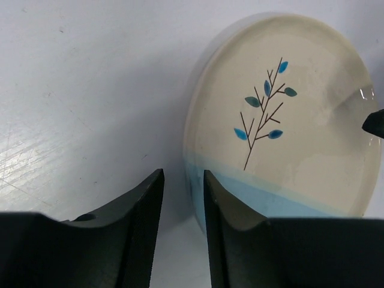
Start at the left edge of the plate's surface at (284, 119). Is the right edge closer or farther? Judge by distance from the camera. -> farther
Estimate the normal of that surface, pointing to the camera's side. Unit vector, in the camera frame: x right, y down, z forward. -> x=0.37, y=0.04, z=-0.93
